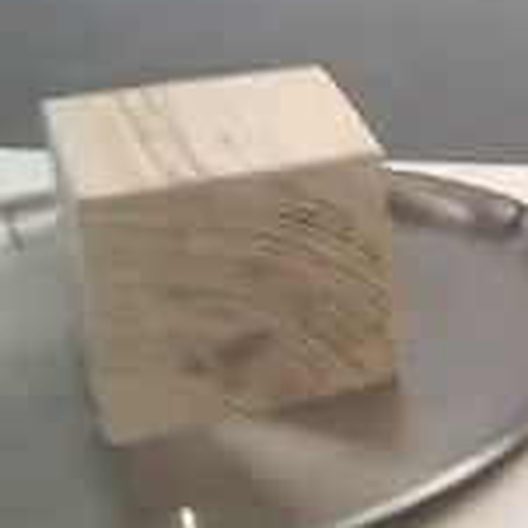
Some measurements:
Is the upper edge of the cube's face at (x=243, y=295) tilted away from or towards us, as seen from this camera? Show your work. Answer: Normal (right, down, forward): x=0.18, y=0.40, z=-0.90
Result: Towards us.
